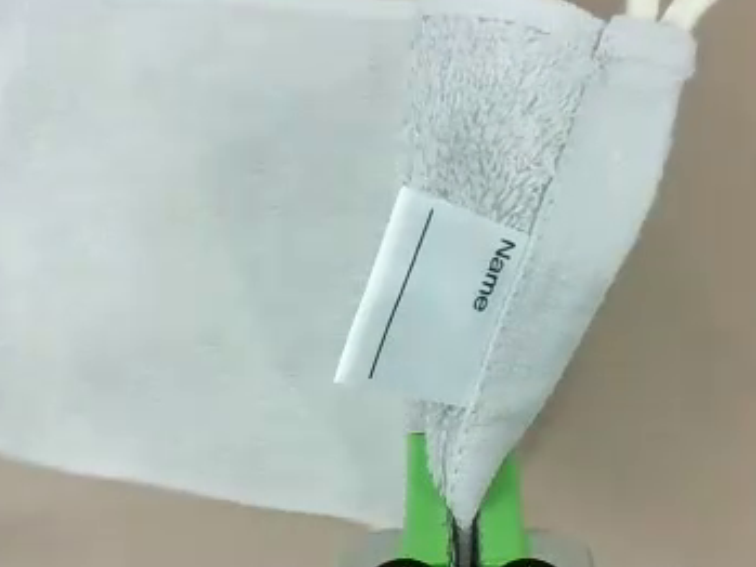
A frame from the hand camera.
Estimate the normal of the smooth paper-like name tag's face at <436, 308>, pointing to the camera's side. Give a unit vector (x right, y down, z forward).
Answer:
(-0.22, 0.17, -0.96)
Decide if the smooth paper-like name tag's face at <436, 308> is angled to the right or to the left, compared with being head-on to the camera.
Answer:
left
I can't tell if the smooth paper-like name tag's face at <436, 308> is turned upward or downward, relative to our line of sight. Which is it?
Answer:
down
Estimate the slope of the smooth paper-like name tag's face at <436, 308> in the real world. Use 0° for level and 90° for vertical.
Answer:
8°
